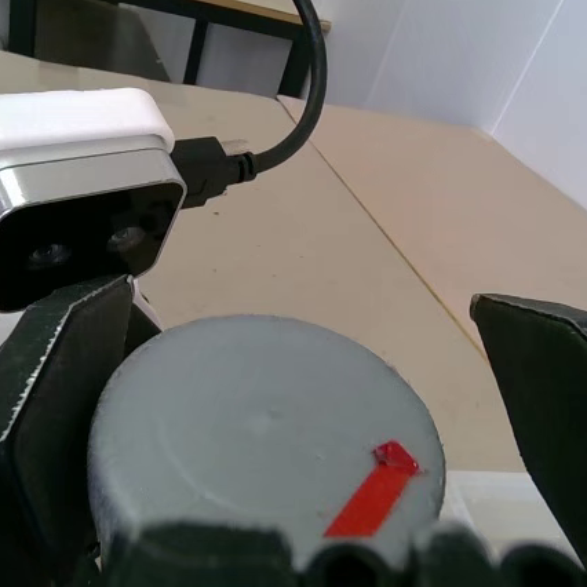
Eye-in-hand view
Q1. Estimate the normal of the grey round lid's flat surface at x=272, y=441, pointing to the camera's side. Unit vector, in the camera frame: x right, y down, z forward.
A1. (0.16, -0.73, -0.67)

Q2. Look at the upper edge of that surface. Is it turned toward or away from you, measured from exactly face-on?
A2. away

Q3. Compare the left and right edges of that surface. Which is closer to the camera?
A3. left

